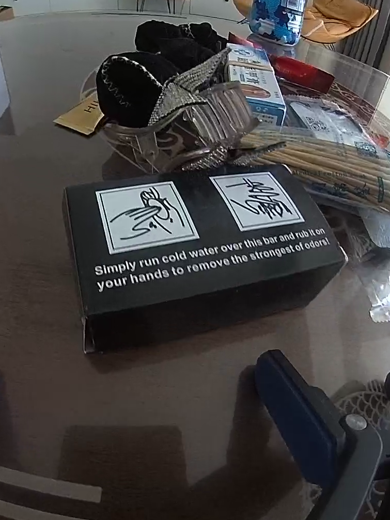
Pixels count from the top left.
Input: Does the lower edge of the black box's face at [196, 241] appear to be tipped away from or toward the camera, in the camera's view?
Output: toward
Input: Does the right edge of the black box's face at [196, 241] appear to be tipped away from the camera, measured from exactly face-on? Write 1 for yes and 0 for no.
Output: 1
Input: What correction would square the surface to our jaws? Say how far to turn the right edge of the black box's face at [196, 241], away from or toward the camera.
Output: turn it away from the camera by 2 deg
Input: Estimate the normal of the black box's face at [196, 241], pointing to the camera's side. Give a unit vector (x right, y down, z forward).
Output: x=0.17, y=-0.57, z=-0.80
